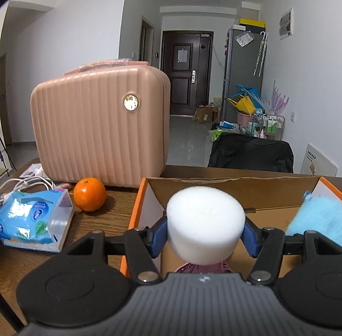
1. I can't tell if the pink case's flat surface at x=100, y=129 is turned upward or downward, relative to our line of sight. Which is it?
down
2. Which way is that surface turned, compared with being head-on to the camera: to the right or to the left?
left
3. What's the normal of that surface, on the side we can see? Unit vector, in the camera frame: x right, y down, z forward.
(-0.12, 0.45, -0.89)
